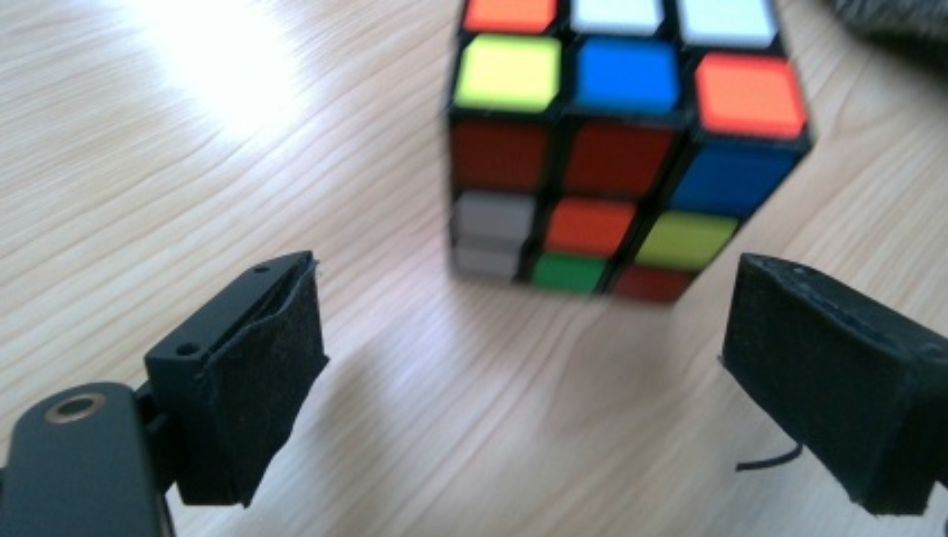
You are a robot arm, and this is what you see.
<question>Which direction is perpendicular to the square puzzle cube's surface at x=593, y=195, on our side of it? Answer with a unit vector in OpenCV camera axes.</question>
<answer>[-0.15, 0.86, -0.49]</answer>
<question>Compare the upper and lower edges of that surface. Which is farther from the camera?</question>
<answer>lower</answer>
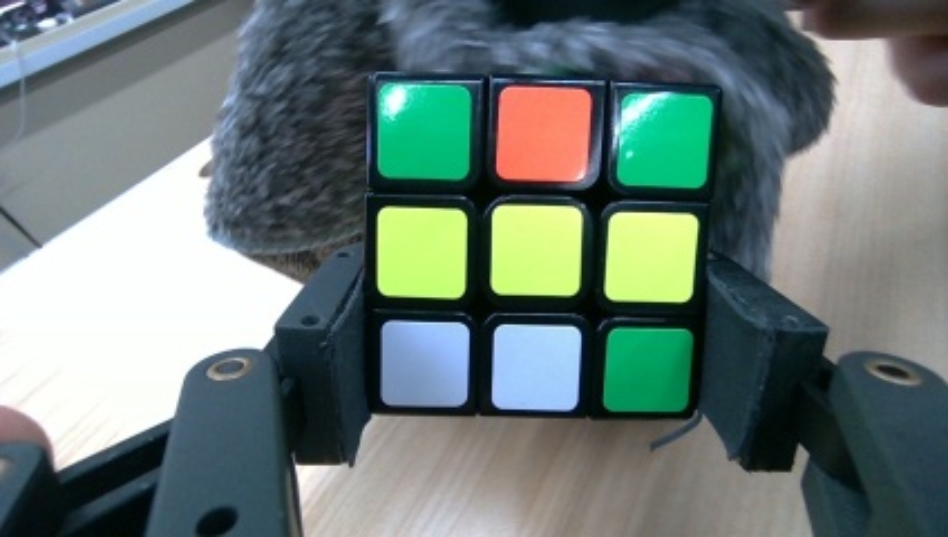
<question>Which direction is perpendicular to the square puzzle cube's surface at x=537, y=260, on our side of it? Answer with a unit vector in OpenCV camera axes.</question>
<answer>[-0.03, 0.14, -0.99]</answer>
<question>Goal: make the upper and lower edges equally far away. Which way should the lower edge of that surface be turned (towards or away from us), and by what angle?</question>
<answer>turn it 7° towards us</answer>
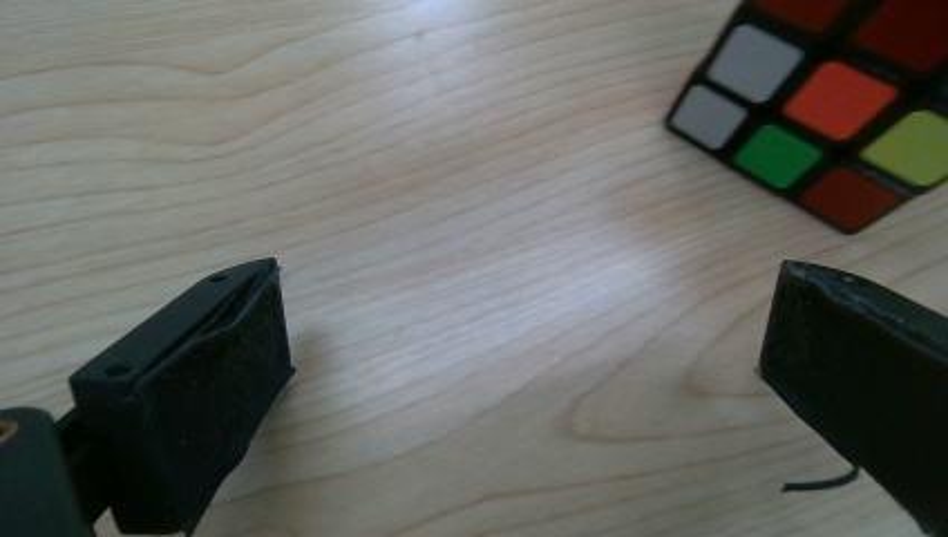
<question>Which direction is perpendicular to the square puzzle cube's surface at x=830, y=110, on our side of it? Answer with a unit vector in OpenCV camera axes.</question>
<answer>[-0.60, 0.69, -0.41]</answer>
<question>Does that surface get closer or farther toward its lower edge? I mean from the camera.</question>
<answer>farther</answer>
